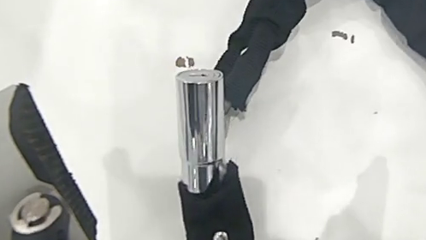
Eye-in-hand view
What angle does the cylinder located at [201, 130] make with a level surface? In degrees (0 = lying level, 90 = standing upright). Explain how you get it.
Ends: upper [202, 69]; lower [201, 193]
Axis, lower to upper (right, down, forward): x=0.01, y=-0.95, z=-0.31
Up: x=-0.10, y=-0.21, z=-0.97
Result: 30°
